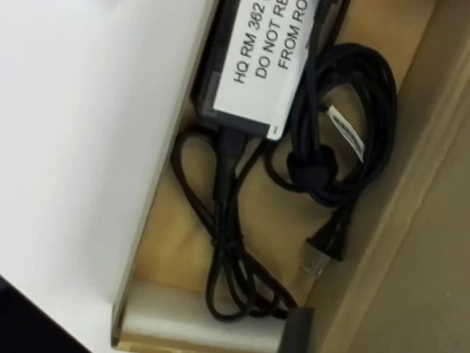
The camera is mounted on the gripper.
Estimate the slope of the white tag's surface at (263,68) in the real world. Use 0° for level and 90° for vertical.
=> 4 degrees
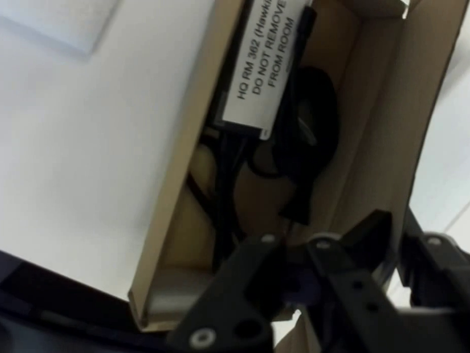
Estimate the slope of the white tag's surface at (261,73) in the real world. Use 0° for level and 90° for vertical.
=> 4 degrees
